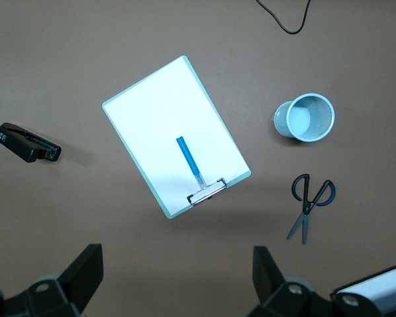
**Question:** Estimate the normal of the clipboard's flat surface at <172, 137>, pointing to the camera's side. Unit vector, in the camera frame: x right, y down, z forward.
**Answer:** x=-0.04, y=0.08, z=-1.00

